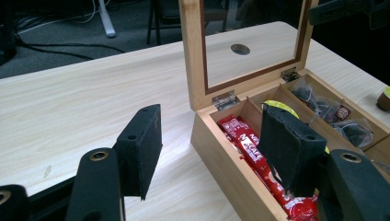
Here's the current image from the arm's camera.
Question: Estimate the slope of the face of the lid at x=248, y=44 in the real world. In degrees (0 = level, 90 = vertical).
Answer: 62 degrees.

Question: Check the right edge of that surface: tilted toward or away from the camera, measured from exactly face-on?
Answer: Away.

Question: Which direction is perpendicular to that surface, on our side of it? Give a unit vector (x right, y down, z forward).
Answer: (0.51, 0.30, -0.80)

